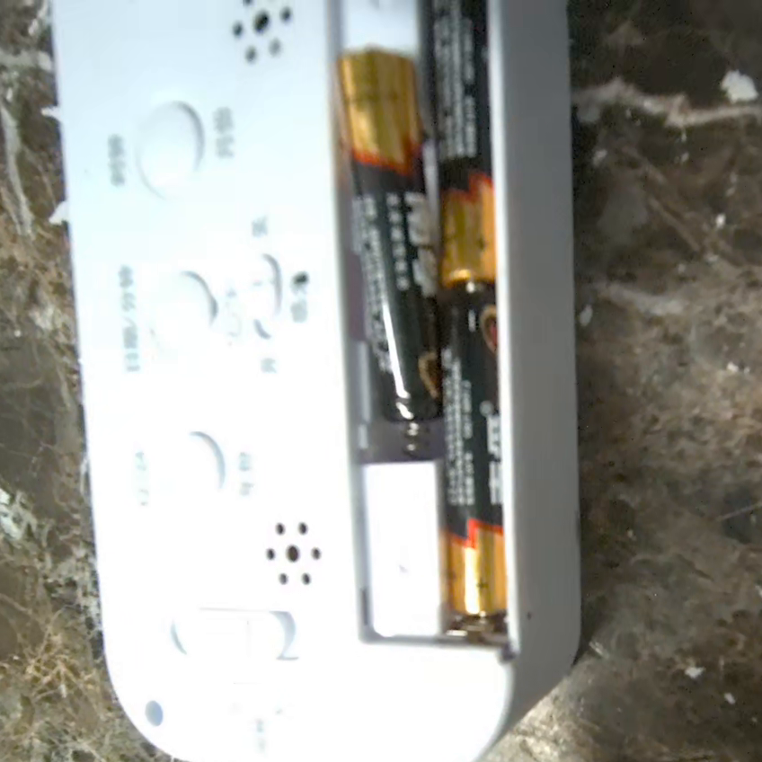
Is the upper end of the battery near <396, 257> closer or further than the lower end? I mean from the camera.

further

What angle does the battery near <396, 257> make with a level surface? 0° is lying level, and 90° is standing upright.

8°

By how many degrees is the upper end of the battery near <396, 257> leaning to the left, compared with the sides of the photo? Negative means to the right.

6

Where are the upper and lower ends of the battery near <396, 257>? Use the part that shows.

<373, 49> and <413, 423>

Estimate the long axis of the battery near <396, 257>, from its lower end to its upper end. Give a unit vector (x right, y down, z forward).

x=-0.09, y=-0.99, z=0.07

